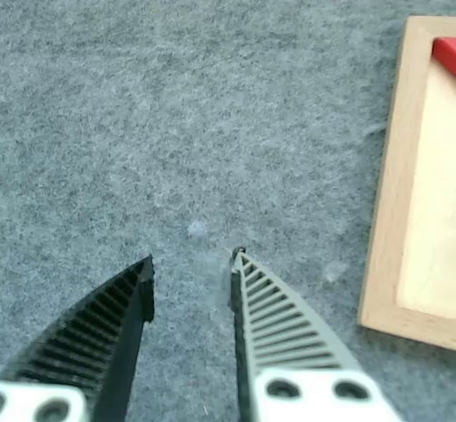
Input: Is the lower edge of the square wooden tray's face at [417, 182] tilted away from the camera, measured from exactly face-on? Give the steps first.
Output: Normal (right, down, forward): x=-0.12, y=-0.24, z=-0.96
Result: No
